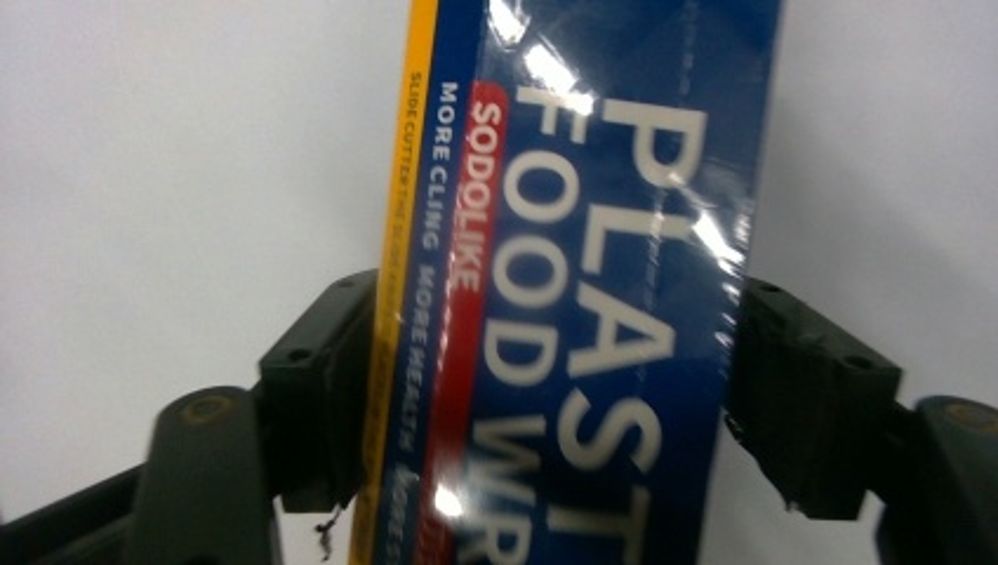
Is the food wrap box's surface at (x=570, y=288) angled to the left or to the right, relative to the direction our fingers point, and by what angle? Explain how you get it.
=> Normal (right, down, forward): x=-0.14, y=0.03, z=-0.99
Fingers: x=-0.01, y=-0.30, z=0.96
Result: 9 deg left.
